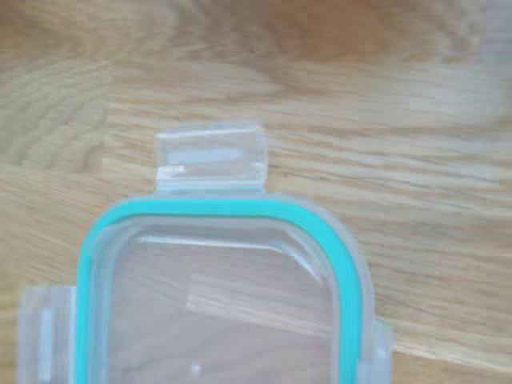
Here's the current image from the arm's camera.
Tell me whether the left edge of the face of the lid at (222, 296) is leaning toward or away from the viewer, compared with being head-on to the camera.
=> Away
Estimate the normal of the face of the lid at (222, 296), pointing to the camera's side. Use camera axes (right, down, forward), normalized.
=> x=-0.30, y=-0.01, z=-0.95
